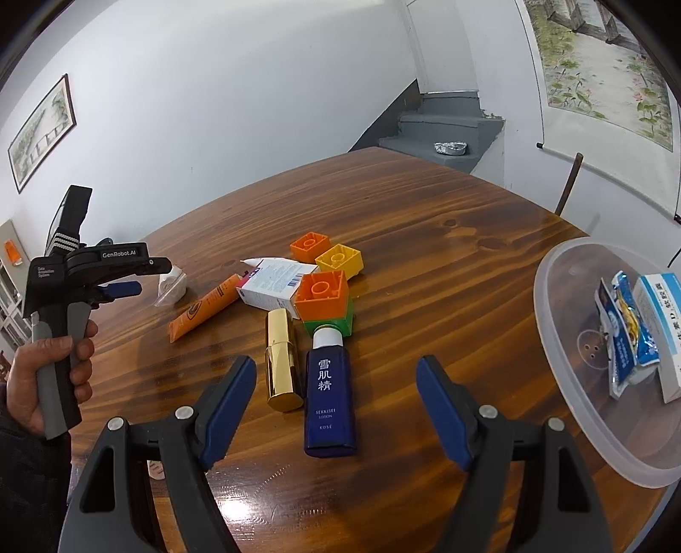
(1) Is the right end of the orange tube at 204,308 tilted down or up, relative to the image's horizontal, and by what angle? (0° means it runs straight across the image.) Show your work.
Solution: Ends: right 243,280; left 167,337
Result: Up by 37 degrees
